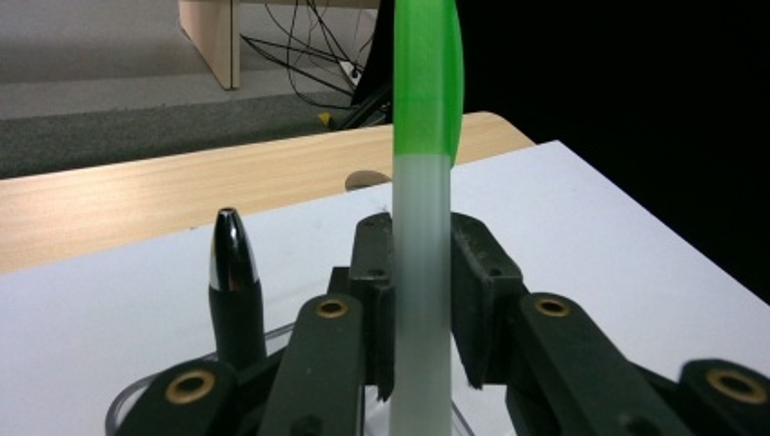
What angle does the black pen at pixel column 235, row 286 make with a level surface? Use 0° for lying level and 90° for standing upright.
61 degrees.
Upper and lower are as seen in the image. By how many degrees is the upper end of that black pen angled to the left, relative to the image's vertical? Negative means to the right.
7
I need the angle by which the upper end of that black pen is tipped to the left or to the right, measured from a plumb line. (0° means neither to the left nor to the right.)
6 degrees to the left.
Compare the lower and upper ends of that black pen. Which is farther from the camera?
The lower end.
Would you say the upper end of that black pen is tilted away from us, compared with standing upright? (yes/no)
Yes.
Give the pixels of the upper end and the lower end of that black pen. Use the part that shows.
column 226, row 208 and column 244, row 368
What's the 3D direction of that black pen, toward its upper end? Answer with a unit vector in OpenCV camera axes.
(0.02, -0.95, -0.31)
